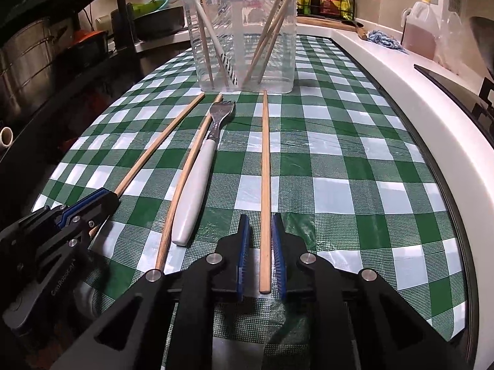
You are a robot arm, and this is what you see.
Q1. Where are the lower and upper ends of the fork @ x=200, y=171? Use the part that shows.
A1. x=178, y=245 and x=227, y=99

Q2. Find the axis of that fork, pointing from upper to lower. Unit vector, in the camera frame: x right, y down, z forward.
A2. (-0.10, 0.78, -0.61)

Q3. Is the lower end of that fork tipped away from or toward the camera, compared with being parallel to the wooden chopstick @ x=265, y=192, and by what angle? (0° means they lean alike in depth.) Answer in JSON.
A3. {"direction": "away", "degrees": 2}

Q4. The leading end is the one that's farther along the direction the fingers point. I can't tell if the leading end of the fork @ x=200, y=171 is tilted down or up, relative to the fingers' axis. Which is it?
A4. Up

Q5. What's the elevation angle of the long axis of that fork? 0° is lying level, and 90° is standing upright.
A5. 0°

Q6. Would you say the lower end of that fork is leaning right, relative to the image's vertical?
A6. No

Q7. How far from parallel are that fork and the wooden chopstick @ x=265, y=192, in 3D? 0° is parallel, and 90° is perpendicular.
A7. 2°

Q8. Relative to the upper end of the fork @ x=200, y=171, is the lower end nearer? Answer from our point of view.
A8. Yes

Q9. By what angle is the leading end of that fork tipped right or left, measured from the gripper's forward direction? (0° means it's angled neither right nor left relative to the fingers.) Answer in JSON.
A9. {"direction": "right", "degrees": 4}

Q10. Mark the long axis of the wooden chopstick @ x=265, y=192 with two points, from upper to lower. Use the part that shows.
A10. x=265, y=90 and x=265, y=293

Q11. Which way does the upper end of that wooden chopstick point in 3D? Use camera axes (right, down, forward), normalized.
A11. (0.06, -0.77, 0.63)

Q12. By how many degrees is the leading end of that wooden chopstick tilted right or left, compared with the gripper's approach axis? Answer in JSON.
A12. {"direction": "right", "degrees": 1}

